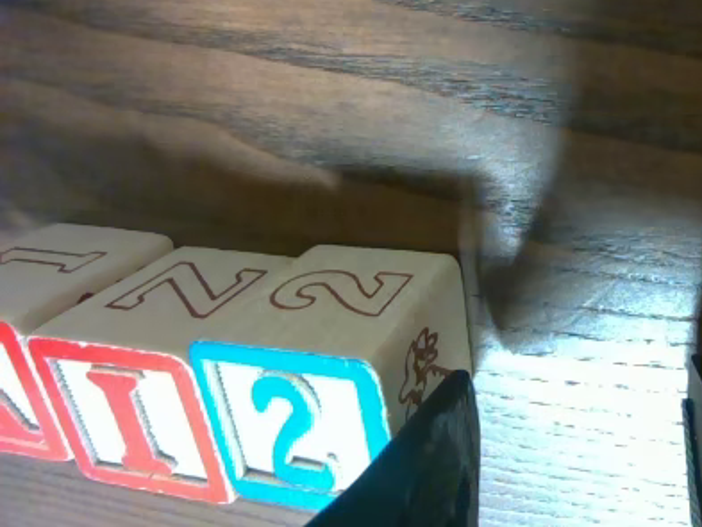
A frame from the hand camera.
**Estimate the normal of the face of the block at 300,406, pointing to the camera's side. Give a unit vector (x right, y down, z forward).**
x=-0.50, y=0.41, z=-0.76

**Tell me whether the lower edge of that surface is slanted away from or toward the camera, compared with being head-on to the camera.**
Away from the camera.

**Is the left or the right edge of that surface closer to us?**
The right edge.

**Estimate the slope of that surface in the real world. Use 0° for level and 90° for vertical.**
2 degrees.

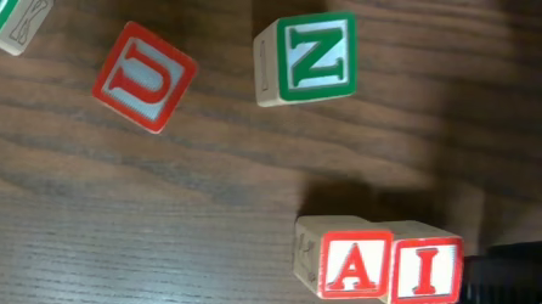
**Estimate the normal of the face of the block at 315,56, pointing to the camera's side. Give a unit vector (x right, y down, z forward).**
x=0.29, y=0.06, z=-0.96

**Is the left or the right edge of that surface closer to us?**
The left edge.

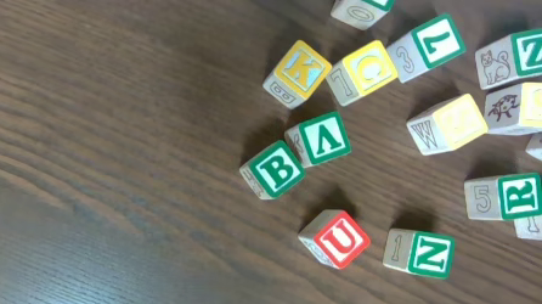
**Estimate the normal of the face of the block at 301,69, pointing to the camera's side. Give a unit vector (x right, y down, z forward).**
x=0.24, y=-0.10, z=-0.96

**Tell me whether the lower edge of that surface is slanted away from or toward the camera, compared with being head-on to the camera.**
Toward the camera.

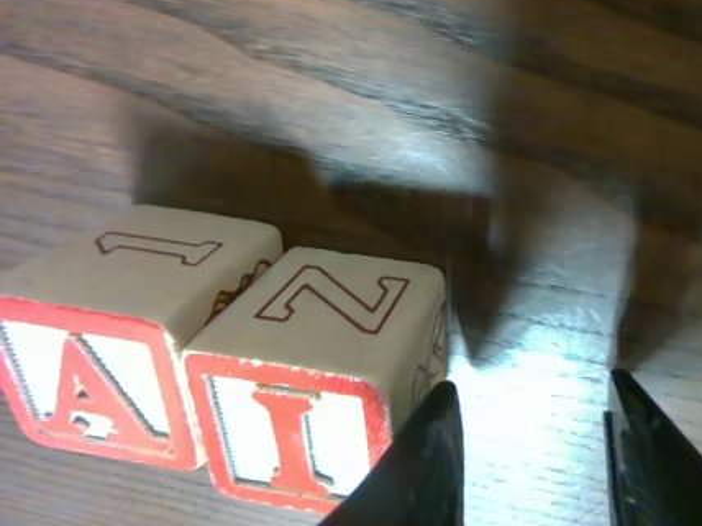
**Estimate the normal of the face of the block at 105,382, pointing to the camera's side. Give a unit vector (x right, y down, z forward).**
x=-0.37, y=0.48, z=-0.80

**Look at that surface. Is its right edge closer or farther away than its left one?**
Closer.

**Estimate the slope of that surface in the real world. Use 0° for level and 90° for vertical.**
0 degrees.

